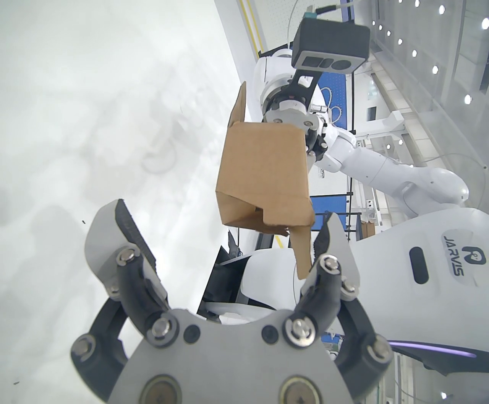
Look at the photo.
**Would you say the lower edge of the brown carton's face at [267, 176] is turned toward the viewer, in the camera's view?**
yes

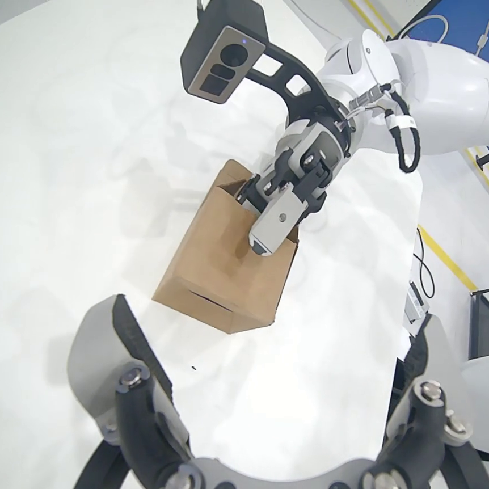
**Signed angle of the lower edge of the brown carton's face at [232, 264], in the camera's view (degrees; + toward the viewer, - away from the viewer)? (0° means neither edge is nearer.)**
15

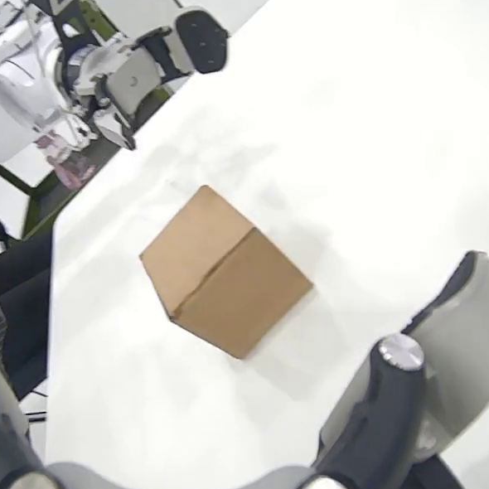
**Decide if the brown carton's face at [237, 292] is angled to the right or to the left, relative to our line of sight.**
right

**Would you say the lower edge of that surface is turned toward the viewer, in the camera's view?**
no

